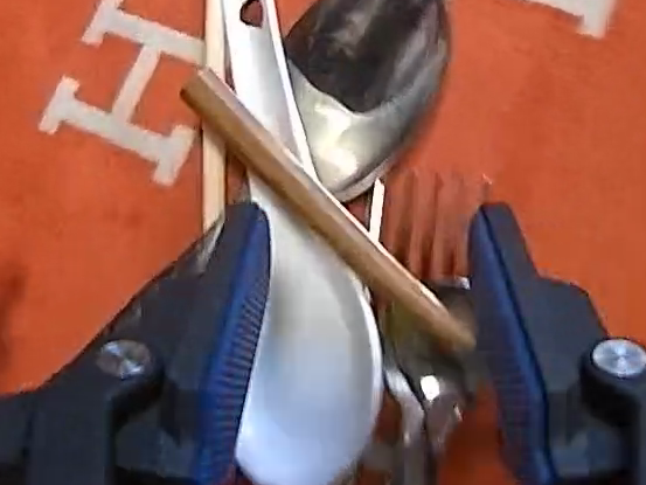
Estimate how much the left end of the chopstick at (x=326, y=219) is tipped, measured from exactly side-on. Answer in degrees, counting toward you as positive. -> -11
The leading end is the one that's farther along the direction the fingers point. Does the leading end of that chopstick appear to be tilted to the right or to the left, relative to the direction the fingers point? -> Left.
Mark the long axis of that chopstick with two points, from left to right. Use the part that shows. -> (x=188, y=78) and (x=469, y=353)
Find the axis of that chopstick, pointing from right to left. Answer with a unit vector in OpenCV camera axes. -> (-0.70, -0.70, 0.15)
